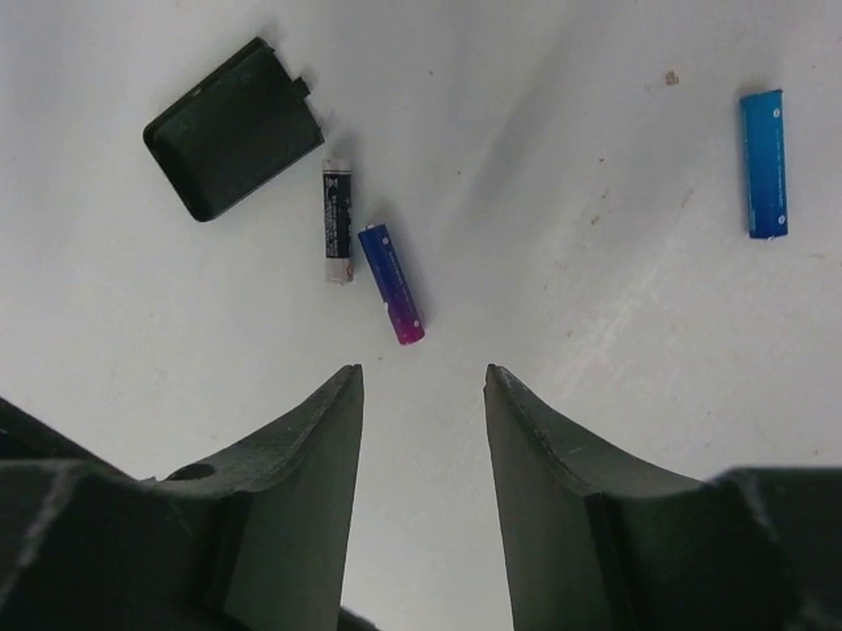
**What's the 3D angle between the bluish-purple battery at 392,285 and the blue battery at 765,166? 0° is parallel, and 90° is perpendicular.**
7 degrees

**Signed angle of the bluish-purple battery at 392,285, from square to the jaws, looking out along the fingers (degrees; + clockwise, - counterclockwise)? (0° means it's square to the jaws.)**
-24

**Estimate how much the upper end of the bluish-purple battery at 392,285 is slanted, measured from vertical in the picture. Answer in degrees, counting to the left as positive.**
20

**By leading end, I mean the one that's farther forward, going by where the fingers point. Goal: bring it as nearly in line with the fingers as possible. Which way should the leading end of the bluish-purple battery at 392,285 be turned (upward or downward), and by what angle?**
turn it 50 degrees down

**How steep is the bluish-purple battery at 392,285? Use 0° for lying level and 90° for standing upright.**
3 degrees

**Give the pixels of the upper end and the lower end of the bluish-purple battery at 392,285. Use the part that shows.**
370,226 and 412,343

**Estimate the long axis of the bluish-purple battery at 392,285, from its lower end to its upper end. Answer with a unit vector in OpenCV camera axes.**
[-0.33, -0.93, -0.17]

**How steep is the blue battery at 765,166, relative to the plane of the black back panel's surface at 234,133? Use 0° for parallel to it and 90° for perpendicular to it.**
0 degrees

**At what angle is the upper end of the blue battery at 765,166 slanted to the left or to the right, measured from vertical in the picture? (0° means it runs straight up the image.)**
4 degrees left

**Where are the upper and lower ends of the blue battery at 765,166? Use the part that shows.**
760,91 and 769,238

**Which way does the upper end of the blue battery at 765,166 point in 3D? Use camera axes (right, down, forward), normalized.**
[-0.23, -0.94, -0.24]

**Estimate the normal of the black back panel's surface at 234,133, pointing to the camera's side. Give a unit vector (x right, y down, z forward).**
[-0.14, 0.27, -0.95]

